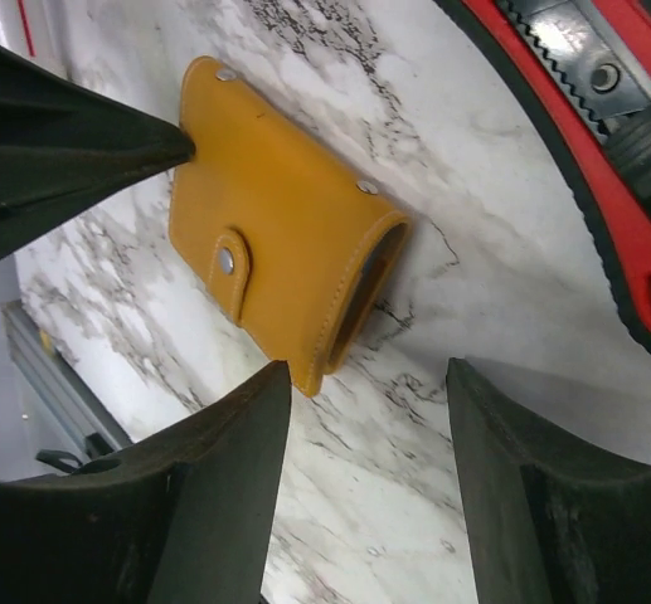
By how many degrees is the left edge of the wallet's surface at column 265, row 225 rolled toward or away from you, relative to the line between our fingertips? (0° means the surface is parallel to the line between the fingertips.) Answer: away by 41 degrees
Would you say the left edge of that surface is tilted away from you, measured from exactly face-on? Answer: yes
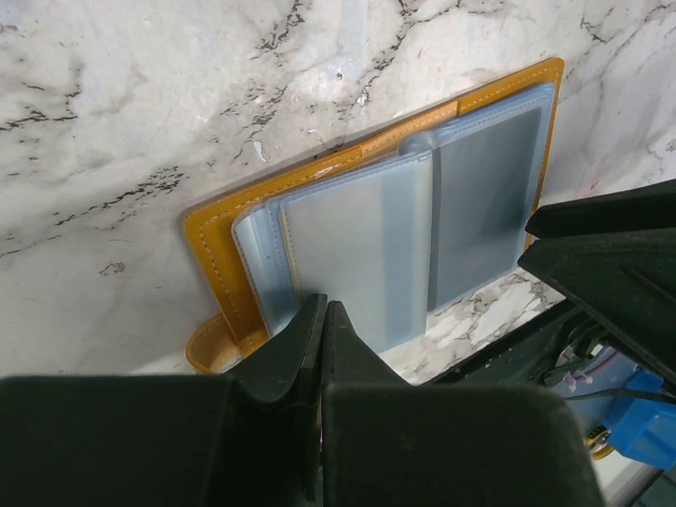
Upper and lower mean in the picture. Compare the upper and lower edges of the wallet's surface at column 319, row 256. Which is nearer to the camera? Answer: upper
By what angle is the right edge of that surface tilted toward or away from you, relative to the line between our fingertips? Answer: away by 25 degrees
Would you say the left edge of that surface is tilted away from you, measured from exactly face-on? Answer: no
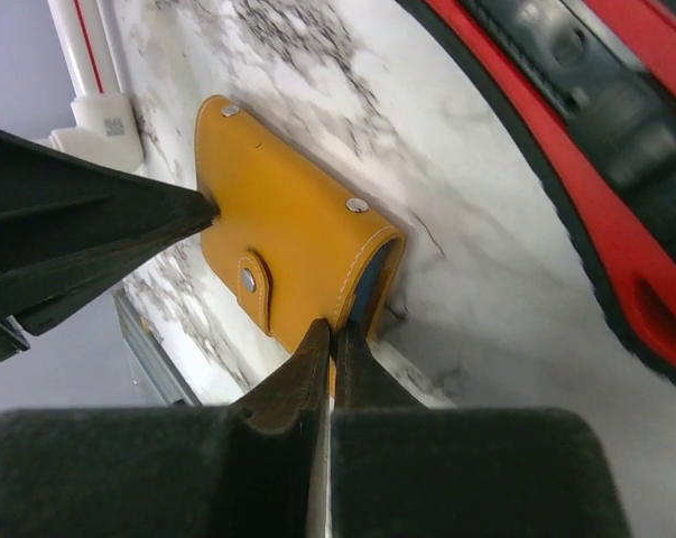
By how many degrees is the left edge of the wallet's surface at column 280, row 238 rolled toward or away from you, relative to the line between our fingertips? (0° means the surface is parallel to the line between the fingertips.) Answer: away by 49 degrees
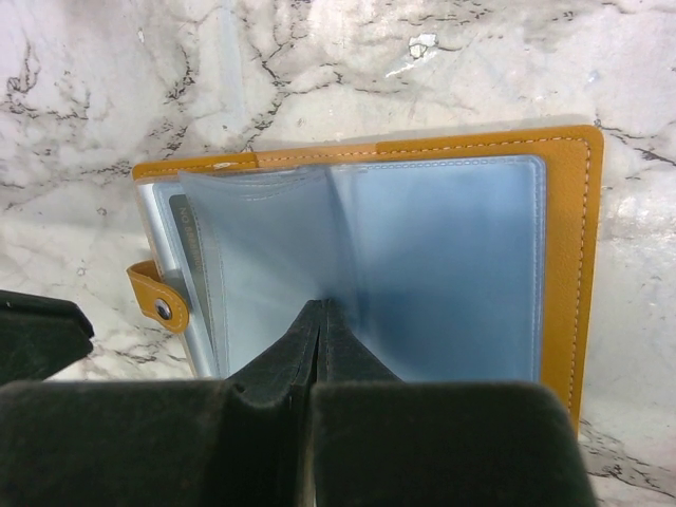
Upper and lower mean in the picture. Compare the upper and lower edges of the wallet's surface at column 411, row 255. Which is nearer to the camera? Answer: upper
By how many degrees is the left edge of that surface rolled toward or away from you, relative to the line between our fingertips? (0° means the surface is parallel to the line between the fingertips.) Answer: away by 21 degrees
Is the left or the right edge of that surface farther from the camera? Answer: left
